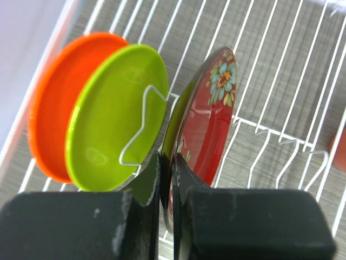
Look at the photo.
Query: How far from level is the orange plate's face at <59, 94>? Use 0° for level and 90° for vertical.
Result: 61 degrees
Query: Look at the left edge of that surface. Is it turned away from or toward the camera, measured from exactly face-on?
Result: toward
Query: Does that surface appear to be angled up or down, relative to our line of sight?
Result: down
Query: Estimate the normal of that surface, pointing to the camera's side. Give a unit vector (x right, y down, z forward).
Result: (0.78, 0.33, -0.53)
